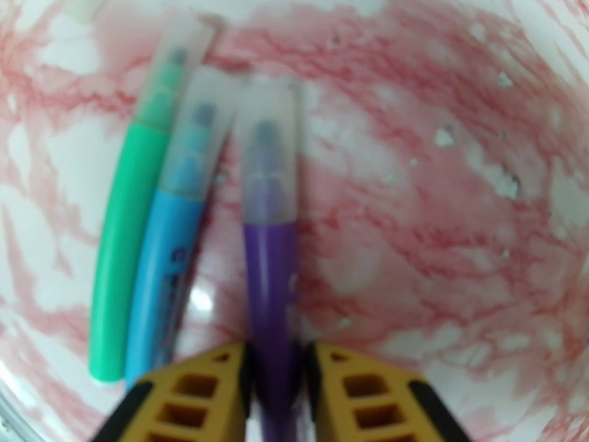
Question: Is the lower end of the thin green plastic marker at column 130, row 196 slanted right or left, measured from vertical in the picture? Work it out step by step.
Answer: Ends: lower column 108, row 382; upper column 193, row 16
Result: Left.

